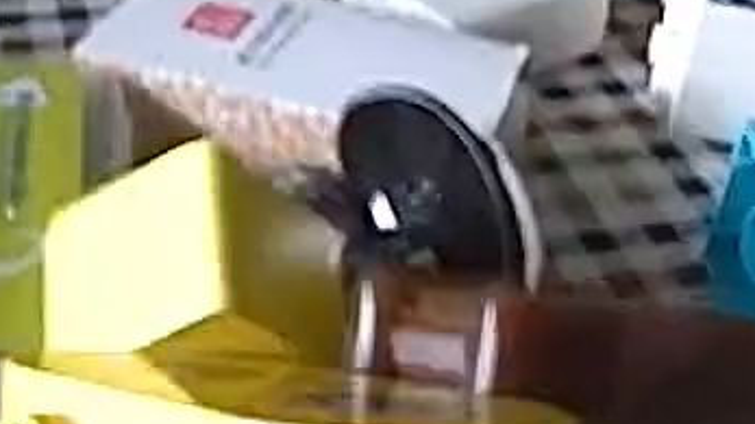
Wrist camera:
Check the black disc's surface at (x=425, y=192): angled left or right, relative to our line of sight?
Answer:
Left.
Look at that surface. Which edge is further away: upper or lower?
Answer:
Upper.
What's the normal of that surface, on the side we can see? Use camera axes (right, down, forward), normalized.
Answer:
[-0.41, -0.33, -0.85]
